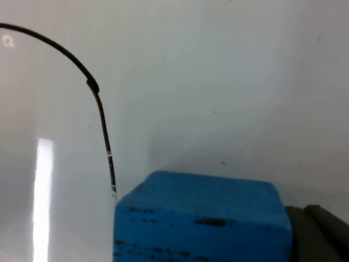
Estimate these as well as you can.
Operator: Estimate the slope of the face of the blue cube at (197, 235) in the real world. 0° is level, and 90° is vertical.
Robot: 1 degree
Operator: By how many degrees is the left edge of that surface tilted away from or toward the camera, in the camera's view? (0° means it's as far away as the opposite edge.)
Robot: 10 degrees away
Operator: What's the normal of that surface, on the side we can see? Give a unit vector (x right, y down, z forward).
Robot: x=-0.23, y=0.04, z=-0.97
